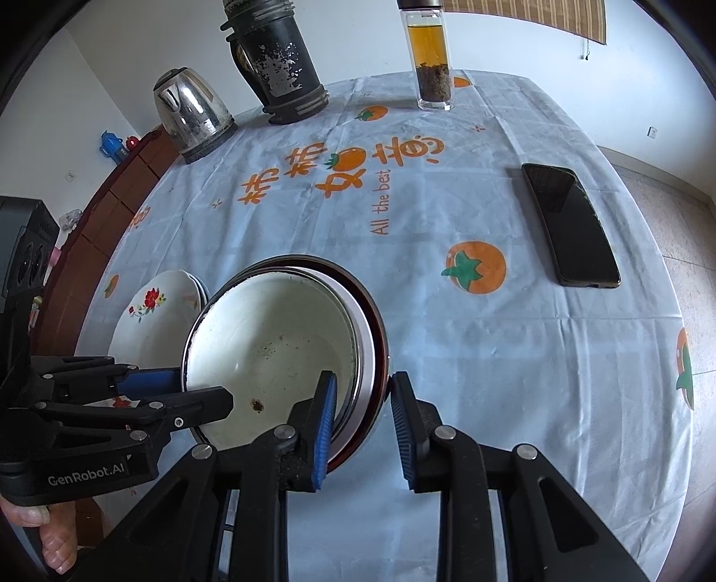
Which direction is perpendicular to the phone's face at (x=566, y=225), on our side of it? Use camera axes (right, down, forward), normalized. [-0.26, -0.47, -0.85]
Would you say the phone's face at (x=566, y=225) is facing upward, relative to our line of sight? Yep.
